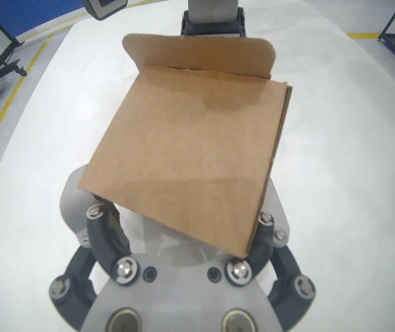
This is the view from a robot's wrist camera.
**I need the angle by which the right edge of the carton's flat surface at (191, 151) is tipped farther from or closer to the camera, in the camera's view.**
Closer by 3°

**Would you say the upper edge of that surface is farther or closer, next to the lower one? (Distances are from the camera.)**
Farther

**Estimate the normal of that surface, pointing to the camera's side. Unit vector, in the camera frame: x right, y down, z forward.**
[-0.02, -0.21, -0.98]

